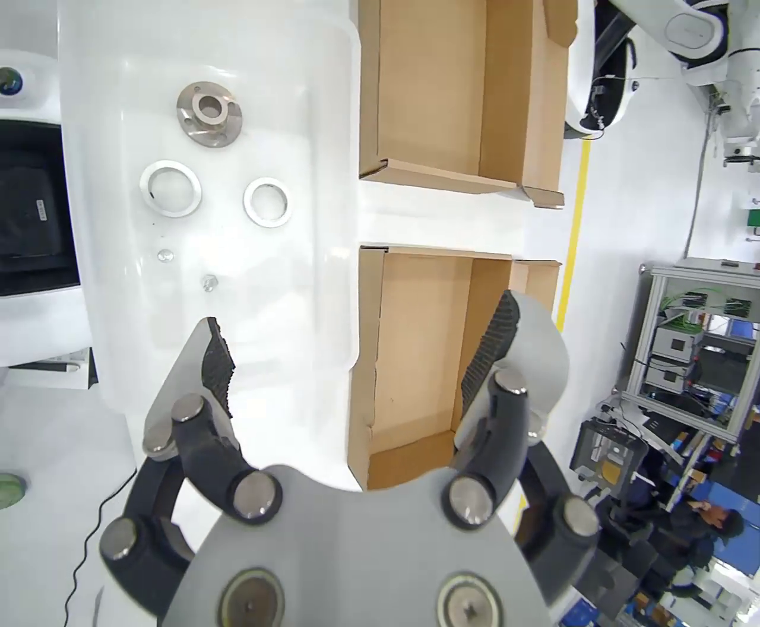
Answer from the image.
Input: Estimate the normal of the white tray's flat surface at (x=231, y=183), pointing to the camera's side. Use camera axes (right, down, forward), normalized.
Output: x=0.49, y=0.24, z=-0.84
